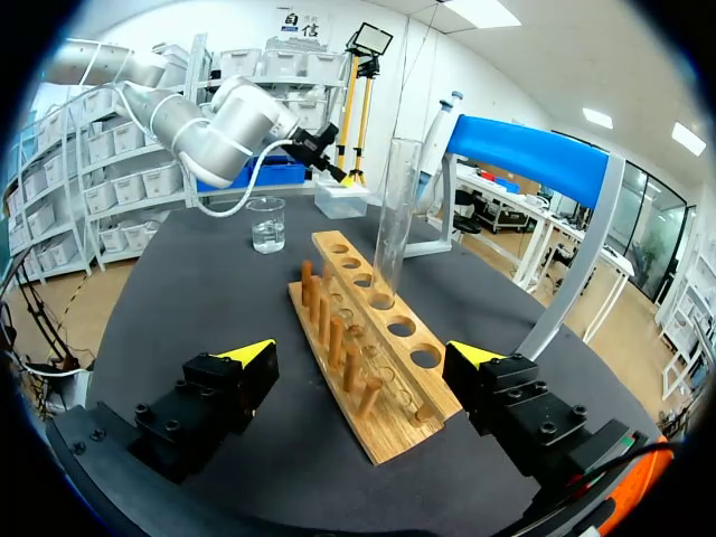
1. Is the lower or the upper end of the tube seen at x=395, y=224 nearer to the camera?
the upper end
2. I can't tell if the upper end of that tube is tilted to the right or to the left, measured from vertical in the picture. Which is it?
to the right
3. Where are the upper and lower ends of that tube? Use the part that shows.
x=407, y=139 and x=380, y=309
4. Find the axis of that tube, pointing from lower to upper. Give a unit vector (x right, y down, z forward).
x=0.09, y=-0.85, z=-0.52
